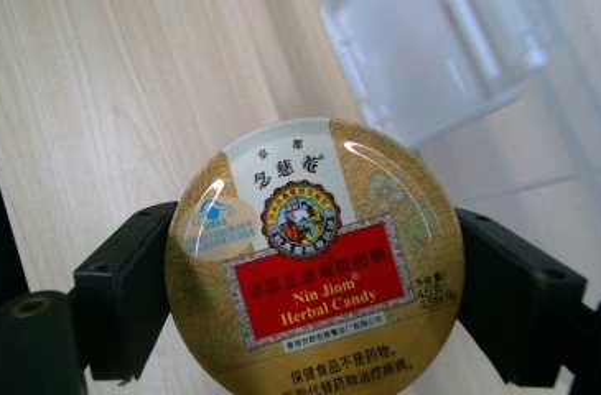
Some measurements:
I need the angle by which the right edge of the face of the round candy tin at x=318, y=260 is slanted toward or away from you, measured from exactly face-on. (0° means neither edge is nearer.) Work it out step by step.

Normal (right, down, forward): x=0.07, y=0.00, z=-1.00
Result: 7° away from me

